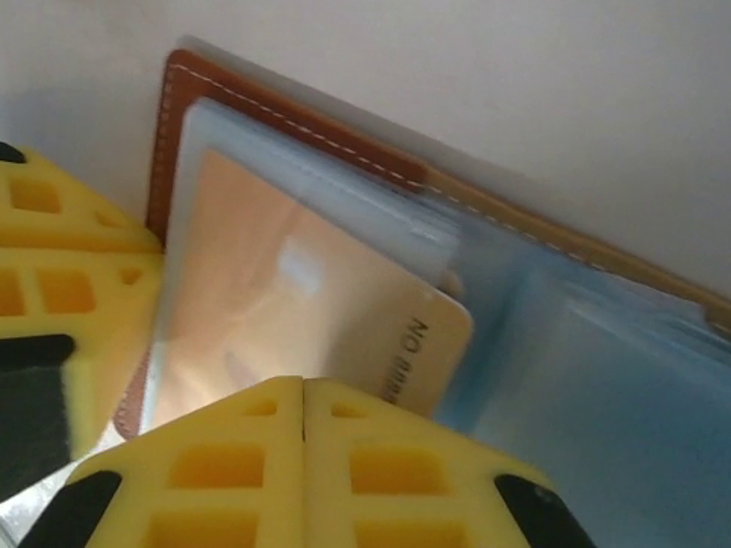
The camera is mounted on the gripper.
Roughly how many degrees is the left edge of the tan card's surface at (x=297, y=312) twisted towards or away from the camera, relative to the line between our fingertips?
38 deg away

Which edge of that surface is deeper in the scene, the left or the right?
Left

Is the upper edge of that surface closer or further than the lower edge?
Closer

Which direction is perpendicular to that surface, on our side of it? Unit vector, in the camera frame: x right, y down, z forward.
[-0.54, 0.28, -0.79]

